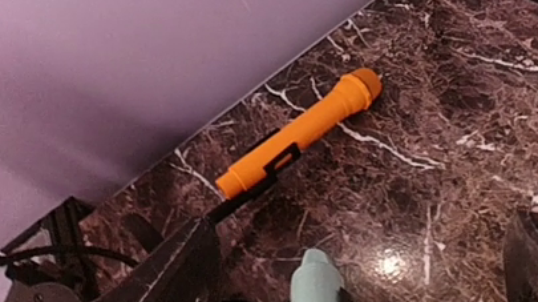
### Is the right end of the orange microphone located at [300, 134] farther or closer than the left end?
Farther.

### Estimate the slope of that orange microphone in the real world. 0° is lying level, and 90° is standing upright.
11 deg.

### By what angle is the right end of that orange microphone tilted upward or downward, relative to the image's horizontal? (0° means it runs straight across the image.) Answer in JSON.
{"direction": "up", "degrees": 37}

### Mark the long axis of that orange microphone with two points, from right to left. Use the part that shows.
[377, 75] and [222, 192]

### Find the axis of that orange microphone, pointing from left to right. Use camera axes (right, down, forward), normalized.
x=0.77, y=-0.58, z=0.26

